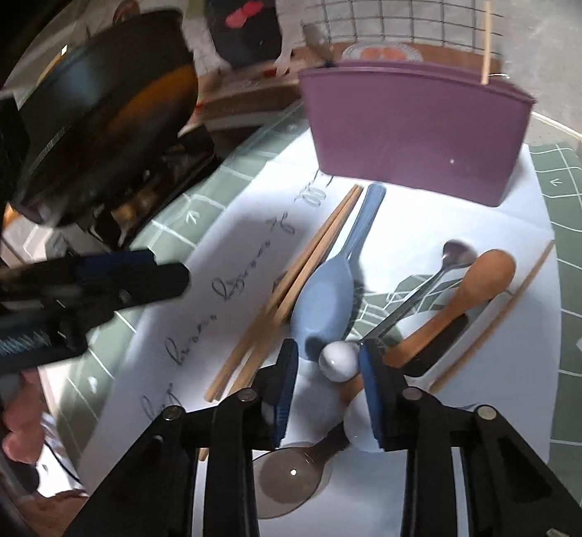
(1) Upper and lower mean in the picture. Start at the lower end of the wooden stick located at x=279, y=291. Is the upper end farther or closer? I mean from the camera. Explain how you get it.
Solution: Ends: upper x=357, y=184; lower x=208, y=402
Axis, lower to upper (right, down, forward): (0.53, -0.74, 0.41)
Result: Farther.
